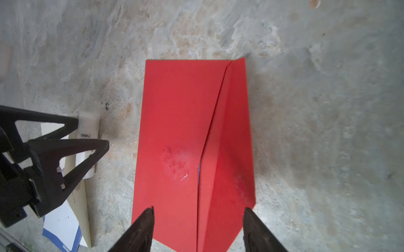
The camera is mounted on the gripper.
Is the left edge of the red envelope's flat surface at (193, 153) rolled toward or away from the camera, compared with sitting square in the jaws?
away
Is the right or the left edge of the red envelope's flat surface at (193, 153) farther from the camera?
left
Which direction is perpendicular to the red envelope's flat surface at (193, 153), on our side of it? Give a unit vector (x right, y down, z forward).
(-0.33, 0.00, -0.94)
